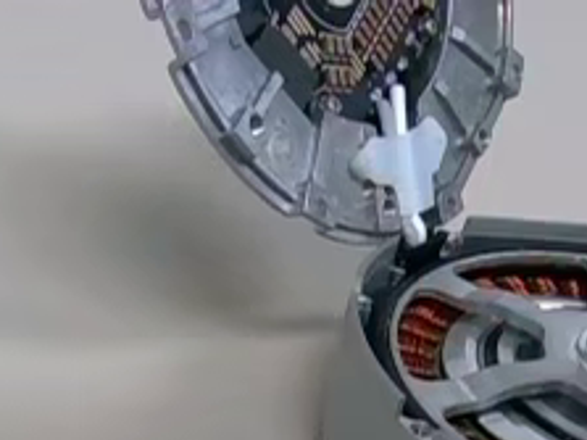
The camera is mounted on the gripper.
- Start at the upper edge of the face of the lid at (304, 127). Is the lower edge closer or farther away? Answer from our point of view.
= closer
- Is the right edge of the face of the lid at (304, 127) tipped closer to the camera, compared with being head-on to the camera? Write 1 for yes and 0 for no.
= 0
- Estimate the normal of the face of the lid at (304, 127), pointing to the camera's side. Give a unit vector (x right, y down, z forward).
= x=0.64, y=-0.26, z=-0.72
